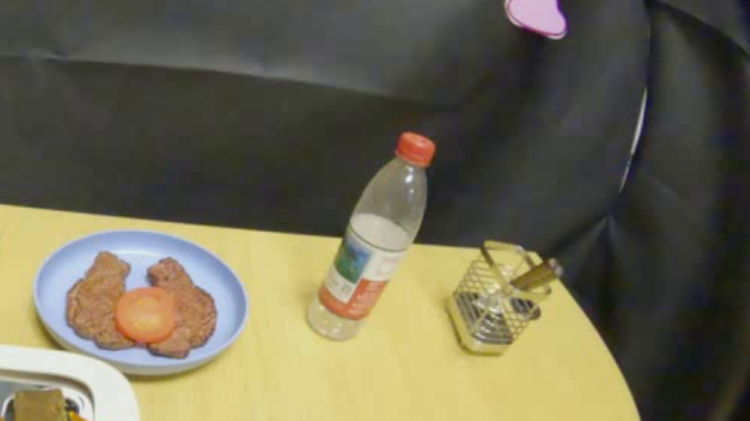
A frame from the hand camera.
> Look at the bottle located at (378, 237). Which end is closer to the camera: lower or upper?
upper
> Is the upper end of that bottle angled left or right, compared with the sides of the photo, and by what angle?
right by 24 deg
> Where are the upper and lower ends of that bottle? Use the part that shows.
(417, 133) and (326, 336)
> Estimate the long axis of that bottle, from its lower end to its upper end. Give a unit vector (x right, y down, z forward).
(0.35, -0.89, -0.28)
